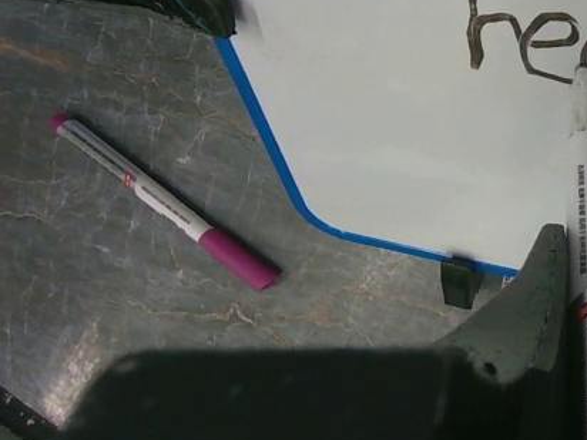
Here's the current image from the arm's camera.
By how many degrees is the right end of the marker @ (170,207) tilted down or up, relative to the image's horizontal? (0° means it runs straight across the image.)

38 deg down

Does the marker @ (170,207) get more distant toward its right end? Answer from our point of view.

no

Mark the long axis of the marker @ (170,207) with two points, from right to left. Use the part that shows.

(269,284) and (54,117)

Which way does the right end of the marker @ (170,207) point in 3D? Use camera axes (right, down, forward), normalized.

(0.71, 0.60, -0.37)

